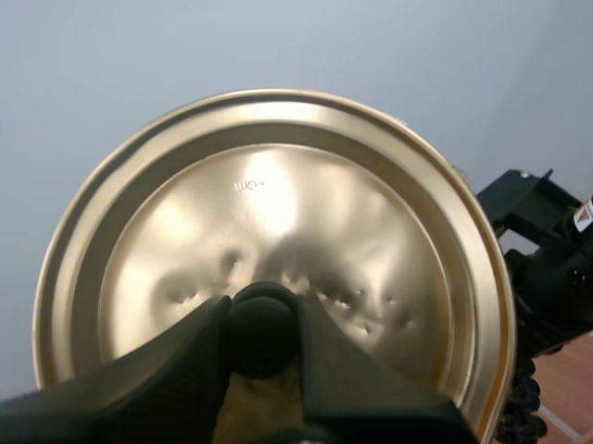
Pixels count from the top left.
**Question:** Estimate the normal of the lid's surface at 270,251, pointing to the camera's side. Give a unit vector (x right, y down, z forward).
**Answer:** [-0.06, -0.07, -1.00]

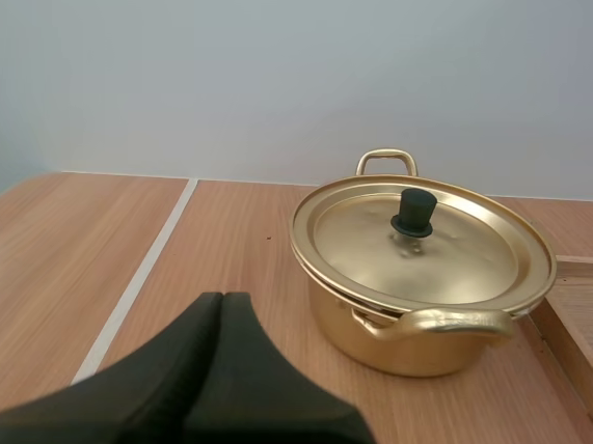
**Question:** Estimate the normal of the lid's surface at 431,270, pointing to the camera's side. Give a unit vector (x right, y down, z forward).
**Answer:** [0.02, -0.85, -0.53]

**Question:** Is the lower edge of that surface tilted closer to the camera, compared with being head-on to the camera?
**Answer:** yes

